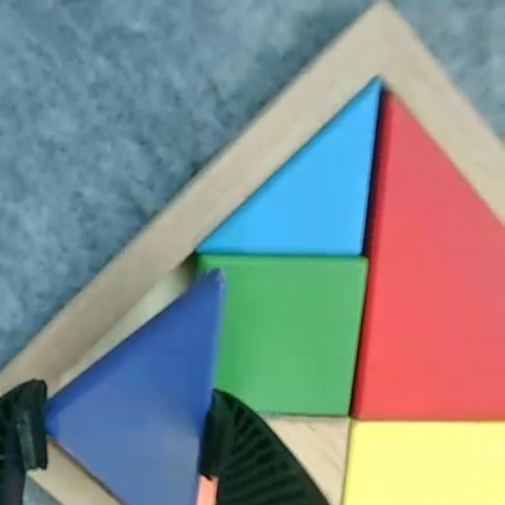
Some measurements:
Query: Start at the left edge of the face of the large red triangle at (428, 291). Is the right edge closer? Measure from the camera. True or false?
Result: False
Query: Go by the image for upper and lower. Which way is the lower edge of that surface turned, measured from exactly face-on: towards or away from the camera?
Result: Away from the camera
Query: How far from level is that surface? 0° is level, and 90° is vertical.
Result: 1 degree
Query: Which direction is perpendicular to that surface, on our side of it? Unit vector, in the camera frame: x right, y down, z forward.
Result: x=0.23, y=0.14, z=-0.96
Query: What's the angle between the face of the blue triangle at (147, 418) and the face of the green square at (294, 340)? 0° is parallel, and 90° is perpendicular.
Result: 3 degrees
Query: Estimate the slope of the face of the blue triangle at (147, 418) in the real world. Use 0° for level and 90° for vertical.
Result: 2 degrees
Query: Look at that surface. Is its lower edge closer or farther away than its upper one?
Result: Farther away
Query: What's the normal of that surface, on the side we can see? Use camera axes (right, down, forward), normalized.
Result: x=0.21, y=0.19, z=-0.96
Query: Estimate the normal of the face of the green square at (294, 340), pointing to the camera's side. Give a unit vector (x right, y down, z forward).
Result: x=0.22, y=0.14, z=-0.97
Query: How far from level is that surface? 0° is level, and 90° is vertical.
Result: 1 degree
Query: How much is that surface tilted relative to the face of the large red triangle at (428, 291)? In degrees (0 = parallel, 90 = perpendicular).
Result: 1 degree
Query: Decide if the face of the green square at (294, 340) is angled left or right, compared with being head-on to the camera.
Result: Right
